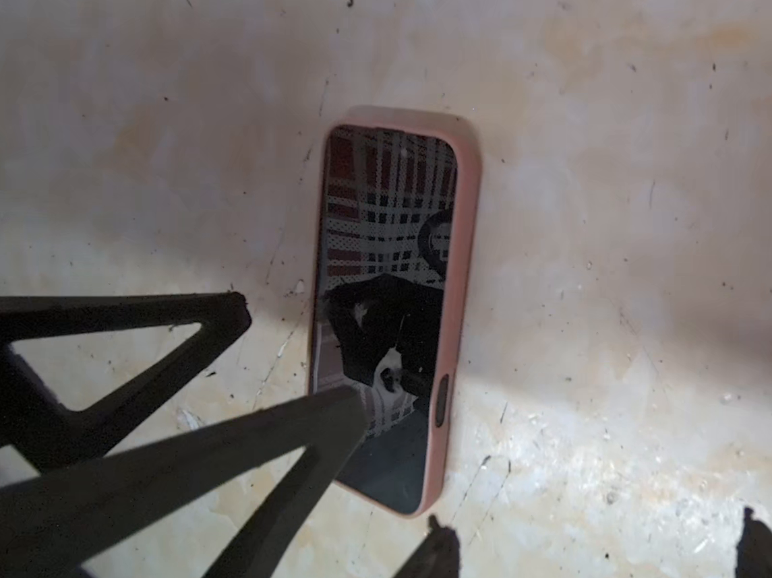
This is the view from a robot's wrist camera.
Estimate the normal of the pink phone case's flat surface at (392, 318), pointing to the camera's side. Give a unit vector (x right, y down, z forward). (-0.73, 0.04, -0.68)
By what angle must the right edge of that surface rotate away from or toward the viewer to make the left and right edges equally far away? turn it away from the viewer by 46 deg
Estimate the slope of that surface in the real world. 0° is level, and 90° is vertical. 2 deg
